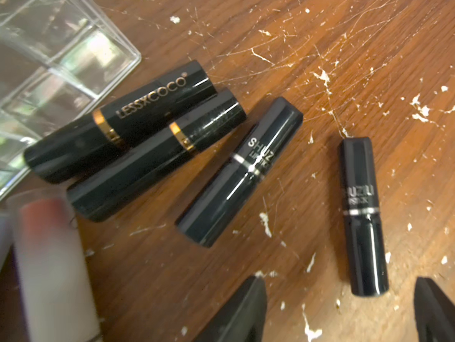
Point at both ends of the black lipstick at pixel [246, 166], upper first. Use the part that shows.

[292, 105] and [192, 239]

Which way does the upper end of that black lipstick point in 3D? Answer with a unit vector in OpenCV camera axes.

x=0.61, y=-0.79, z=-0.02

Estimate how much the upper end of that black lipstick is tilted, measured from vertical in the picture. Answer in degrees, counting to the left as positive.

-37

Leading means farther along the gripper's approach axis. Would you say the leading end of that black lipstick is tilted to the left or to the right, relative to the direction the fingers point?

Right.

